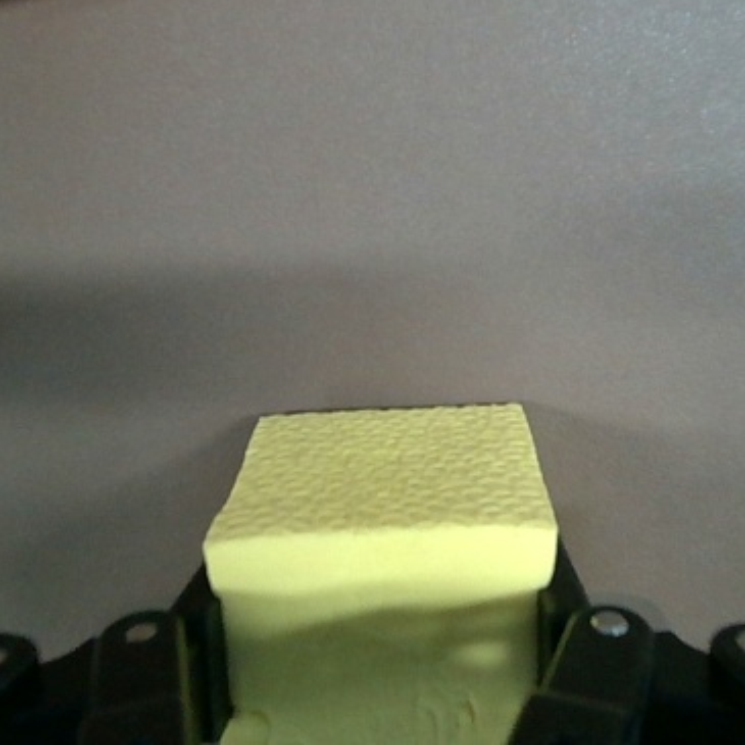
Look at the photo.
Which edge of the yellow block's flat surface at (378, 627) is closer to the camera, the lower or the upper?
Upper.

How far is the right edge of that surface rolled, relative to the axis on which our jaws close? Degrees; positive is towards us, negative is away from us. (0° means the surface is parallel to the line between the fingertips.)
1

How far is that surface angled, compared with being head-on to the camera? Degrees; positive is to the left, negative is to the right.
5

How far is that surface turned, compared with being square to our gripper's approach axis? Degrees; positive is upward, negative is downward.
-1

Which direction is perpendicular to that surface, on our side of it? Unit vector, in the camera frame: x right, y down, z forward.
(-0.09, 0.27, -0.96)

